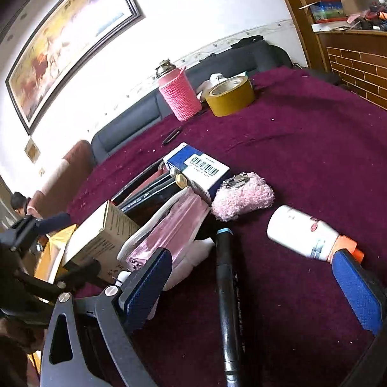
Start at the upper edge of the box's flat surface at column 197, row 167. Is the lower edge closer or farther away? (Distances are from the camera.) Closer
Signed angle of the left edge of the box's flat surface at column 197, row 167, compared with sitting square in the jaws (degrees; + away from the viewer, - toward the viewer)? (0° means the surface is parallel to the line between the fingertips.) 1
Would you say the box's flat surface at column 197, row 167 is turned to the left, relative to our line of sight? Yes
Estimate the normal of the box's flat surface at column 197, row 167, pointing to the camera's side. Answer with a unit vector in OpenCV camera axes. x=-0.25, y=-0.59, z=-0.77
